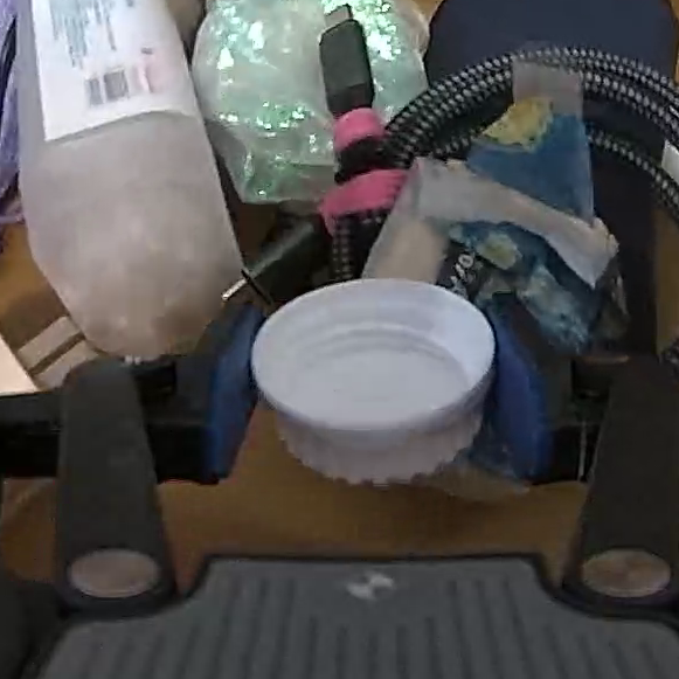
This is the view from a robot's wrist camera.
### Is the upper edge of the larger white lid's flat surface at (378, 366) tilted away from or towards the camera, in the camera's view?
away

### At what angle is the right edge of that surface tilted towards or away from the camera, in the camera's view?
4° towards

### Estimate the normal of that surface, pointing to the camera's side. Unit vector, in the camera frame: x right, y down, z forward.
[-0.07, -0.72, -0.69]

